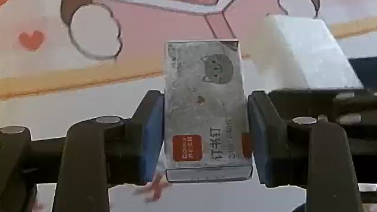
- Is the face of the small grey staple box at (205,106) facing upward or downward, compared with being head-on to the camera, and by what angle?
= 29° up
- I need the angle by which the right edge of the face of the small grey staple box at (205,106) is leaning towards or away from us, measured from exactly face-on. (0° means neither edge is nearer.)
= 2° away
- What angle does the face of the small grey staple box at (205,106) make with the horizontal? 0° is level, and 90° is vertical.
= 13°
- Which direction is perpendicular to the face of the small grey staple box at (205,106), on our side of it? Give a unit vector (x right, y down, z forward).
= (0.00, -0.48, -0.88)
